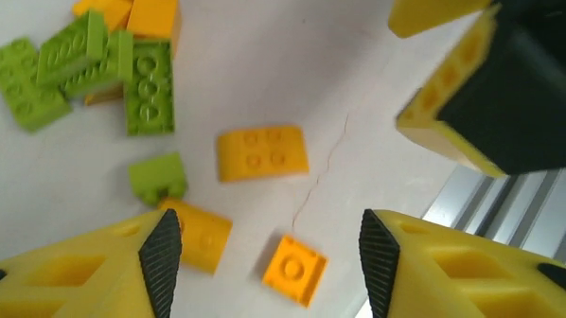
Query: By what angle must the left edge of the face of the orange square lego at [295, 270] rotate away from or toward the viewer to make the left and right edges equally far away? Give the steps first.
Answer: Normal (right, down, forward): x=0.15, y=-0.28, z=-0.95
Result: Turn it away from the viewer by 10°
